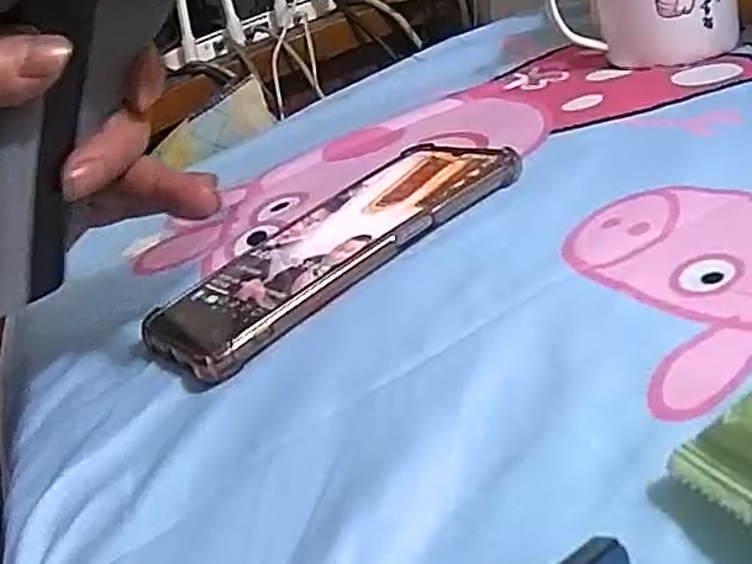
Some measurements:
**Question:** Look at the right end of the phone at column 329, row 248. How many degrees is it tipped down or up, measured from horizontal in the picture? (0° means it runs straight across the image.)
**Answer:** 33° up

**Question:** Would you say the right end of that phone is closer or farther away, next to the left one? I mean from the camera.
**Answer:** farther away

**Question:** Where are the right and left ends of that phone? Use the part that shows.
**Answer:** column 510, row 139 and column 156, row 367

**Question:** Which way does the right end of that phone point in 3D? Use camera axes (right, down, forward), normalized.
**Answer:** [0.76, -0.49, 0.42]

